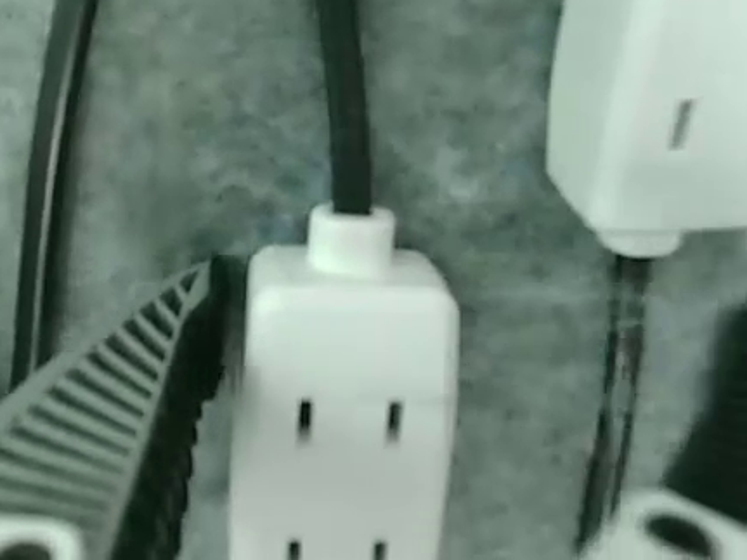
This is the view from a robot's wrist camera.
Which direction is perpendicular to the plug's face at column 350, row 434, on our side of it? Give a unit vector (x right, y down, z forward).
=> (0.17, 0.38, -0.91)
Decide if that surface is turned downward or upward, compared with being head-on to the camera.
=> downward
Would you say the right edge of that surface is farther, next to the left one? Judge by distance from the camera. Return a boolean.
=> true
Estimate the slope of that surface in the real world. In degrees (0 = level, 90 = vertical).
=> 3°
